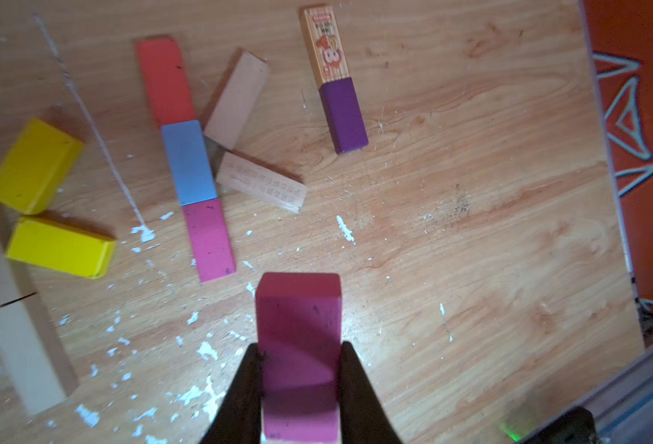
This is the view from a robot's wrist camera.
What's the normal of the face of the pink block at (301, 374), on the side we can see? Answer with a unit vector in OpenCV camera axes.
x=0.05, y=0.29, z=-0.96

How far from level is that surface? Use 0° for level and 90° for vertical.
21°.

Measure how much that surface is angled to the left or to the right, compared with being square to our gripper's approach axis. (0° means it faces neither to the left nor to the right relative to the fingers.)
Left by 2°.

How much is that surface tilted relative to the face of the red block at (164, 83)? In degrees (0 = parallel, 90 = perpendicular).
18°.

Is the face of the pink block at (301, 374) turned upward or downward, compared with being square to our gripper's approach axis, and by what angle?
Up by 12°.

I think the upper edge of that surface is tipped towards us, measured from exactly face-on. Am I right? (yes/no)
Yes.

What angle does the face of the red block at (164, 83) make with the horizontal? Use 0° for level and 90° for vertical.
4°.

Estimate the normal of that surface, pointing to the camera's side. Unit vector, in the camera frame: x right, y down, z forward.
x=0.25, y=0.04, z=-0.97

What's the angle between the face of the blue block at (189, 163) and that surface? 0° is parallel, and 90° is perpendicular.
4°.

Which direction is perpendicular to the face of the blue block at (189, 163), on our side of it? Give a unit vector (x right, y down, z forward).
x=0.32, y=0.03, z=-0.95

